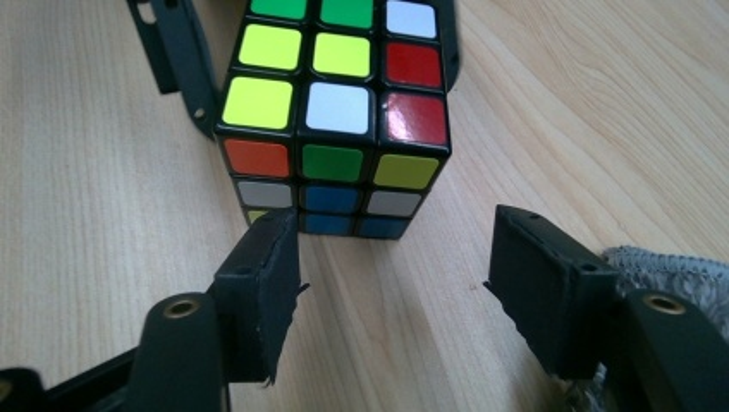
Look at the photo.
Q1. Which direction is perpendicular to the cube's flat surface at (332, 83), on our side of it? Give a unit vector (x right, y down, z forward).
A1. (0.14, -0.41, -0.90)

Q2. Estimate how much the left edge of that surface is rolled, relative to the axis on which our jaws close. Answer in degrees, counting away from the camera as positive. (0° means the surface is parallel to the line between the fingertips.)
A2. -7

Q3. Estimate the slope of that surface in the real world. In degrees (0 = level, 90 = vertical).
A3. 2 degrees

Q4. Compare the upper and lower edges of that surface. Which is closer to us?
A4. lower

